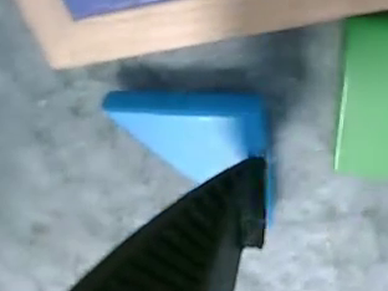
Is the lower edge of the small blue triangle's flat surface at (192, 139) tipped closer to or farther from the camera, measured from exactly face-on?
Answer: Farther.
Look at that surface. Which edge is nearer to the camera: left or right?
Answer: Right.
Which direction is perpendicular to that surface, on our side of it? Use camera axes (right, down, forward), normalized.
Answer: (-0.26, 0.64, -0.72)
